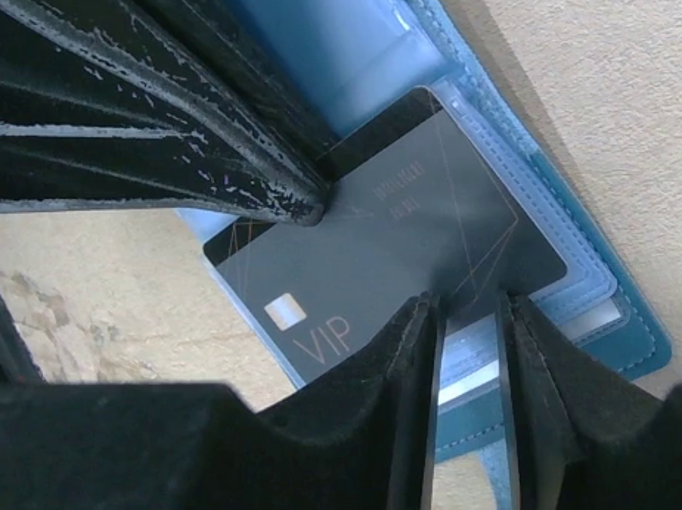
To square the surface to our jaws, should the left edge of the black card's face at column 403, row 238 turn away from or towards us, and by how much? turn it 15° towards us
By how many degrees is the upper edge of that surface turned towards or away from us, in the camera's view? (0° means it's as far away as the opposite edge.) 23° towards us
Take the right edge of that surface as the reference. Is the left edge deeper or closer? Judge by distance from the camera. deeper
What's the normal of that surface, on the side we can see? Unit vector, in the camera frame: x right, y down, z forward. [-0.43, 0.39, -0.81]
